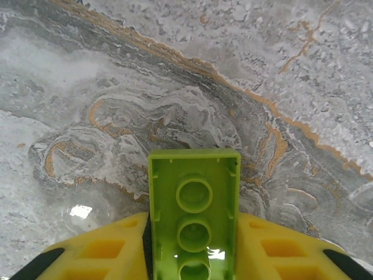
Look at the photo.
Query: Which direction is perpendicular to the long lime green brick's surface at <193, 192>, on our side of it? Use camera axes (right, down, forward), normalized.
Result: [0.07, 0.16, -0.98]
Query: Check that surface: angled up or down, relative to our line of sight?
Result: down
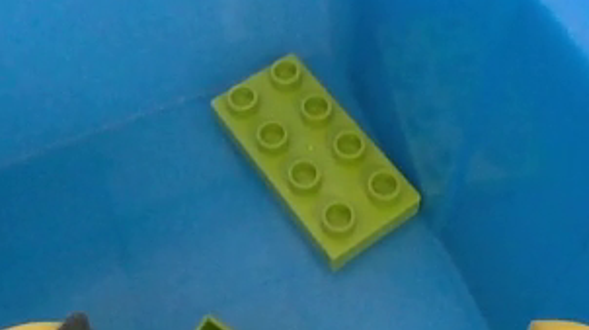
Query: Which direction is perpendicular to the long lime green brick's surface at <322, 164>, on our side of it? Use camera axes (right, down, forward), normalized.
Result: [-0.07, -0.46, -0.88]
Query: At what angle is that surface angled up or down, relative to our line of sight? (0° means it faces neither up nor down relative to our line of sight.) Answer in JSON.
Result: {"direction": "up", "degrees": 28}
